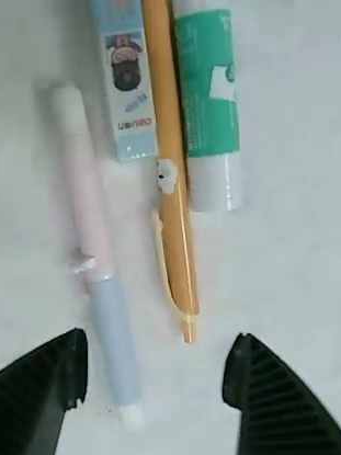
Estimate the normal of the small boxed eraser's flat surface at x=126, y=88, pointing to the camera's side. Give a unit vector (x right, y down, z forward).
(0.20, 0.15, -0.97)

